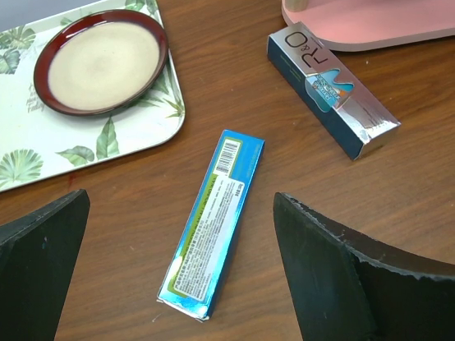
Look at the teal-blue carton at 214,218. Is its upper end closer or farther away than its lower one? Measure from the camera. Farther away.
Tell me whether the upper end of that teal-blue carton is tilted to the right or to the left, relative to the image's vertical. Right.
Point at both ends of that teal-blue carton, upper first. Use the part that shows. 243,133 and 182,313
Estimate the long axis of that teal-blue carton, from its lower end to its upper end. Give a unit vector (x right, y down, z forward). (0.30, -0.88, 0.35)
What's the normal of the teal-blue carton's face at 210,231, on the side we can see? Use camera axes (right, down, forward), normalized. (-0.06, -0.39, -0.92)
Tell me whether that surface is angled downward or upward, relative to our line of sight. Up.
